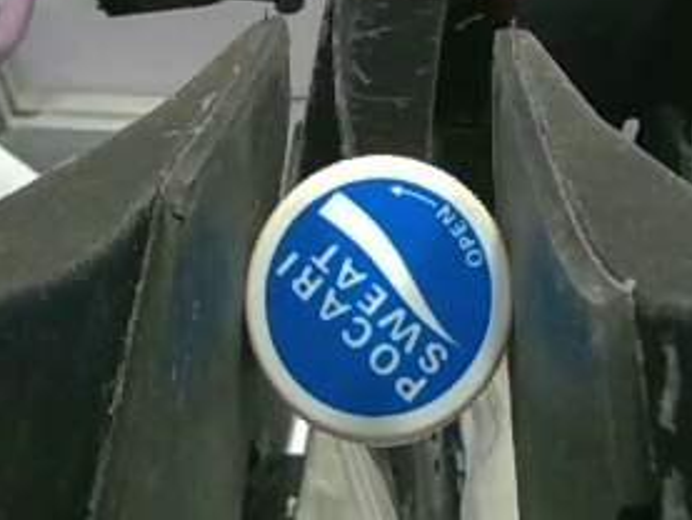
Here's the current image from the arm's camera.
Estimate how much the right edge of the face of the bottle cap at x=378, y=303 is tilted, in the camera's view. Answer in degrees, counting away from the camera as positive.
-4
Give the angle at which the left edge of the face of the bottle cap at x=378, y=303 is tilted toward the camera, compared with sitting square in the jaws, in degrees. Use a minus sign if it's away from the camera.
-1
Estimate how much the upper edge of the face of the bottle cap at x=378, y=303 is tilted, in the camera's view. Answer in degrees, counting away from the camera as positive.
-4
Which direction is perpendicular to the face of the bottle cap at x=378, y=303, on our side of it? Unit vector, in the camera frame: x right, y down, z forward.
[-0.09, 0.03, -1.00]
